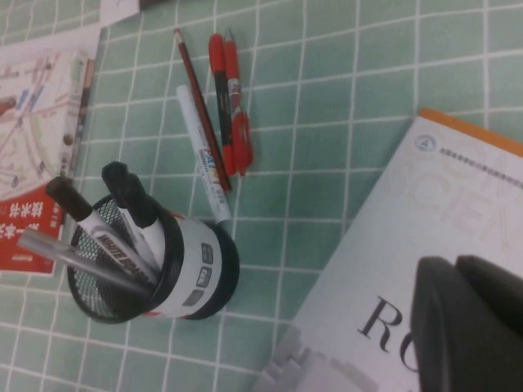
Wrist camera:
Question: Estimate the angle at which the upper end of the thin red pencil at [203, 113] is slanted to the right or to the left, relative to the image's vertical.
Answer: 18° to the left

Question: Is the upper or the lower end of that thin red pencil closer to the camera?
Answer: the lower end

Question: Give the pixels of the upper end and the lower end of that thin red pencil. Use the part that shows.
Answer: [176, 28] and [228, 191]

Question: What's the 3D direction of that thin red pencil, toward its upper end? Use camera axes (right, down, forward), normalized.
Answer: (-0.30, -0.86, 0.42)

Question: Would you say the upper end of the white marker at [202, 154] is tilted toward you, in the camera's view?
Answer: no

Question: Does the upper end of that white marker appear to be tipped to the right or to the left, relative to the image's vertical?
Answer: to the left

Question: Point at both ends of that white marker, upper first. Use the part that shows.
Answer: [180, 85] and [223, 221]

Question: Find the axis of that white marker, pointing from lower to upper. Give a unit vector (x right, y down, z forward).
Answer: (-0.31, -0.85, 0.43)

